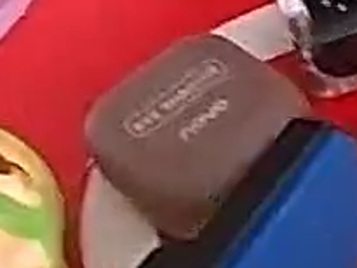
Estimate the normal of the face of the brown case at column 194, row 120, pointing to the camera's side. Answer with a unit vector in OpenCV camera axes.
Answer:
(-0.32, -0.67, -0.67)
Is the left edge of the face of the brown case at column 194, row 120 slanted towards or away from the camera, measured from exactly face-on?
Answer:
away
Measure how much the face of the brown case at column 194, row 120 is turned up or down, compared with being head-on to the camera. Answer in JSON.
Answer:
{"direction": "up", "degrees": 46}
